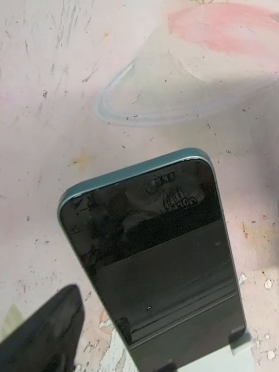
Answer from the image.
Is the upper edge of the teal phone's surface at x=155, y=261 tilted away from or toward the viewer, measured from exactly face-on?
Toward
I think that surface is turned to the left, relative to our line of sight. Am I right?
No
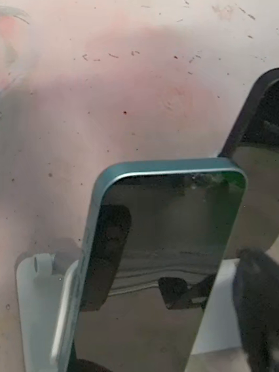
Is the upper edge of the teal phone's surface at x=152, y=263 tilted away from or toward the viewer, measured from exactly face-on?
Toward
